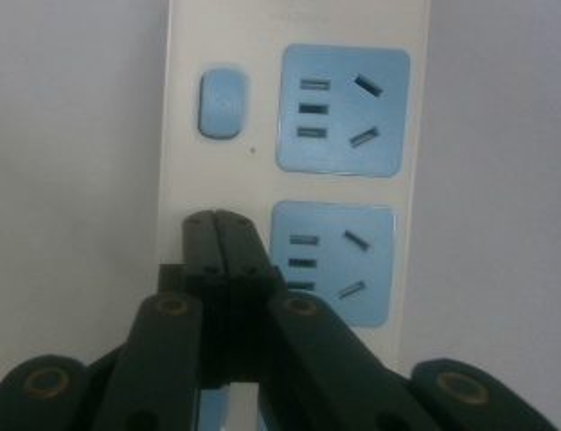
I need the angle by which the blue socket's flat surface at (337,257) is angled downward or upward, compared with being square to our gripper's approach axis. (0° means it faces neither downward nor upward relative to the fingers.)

up by 14 deg

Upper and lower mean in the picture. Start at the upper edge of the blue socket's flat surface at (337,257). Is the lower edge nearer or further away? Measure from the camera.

further away

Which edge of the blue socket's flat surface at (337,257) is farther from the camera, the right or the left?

right

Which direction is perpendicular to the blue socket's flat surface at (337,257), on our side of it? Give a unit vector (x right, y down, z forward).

x=0.23, y=0.07, z=-0.97

